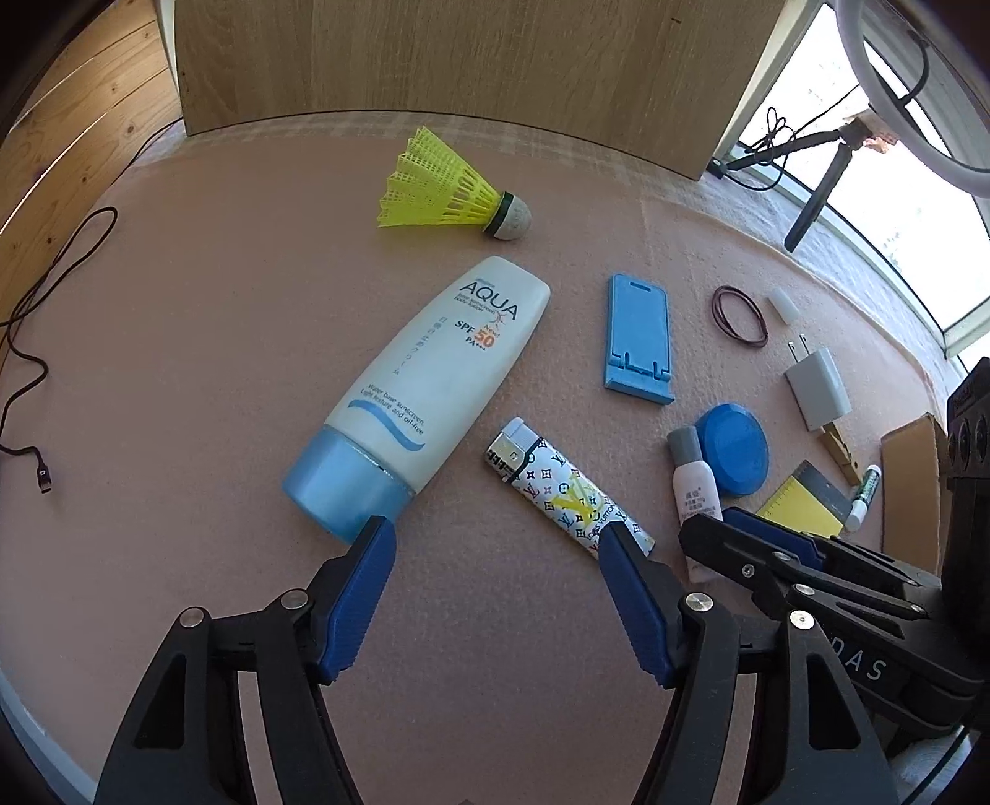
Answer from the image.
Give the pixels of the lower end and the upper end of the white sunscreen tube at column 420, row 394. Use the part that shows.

column 321, row 527 and column 527, row 266

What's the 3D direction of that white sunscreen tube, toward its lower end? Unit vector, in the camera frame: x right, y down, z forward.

[-0.51, 0.74, -0.45]

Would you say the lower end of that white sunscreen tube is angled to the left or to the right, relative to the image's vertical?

left

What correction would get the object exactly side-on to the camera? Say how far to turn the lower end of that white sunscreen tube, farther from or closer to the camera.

turn it 25 deg farther from the camera

